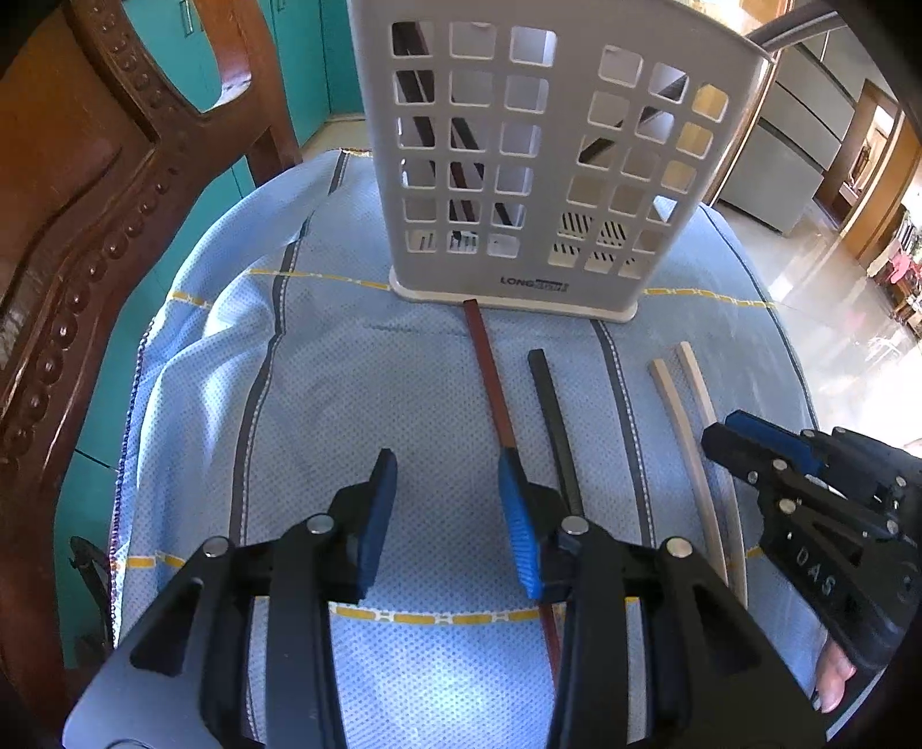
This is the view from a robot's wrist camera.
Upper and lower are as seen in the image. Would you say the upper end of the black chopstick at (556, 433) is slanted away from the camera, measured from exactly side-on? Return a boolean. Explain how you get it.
Ends: upper (534, 349); lower (575, 517)
Axis, lower to upper (right, down, forward): (-0.14, -0.86, 0.50)
Result: true
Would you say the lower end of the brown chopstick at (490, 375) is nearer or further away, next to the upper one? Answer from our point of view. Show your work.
Ends: lower (510, 450); upper (468, 300)
Axis, upper to lower (right, down, forward): (0.21, 0.87, -0.45)
Result: nearer
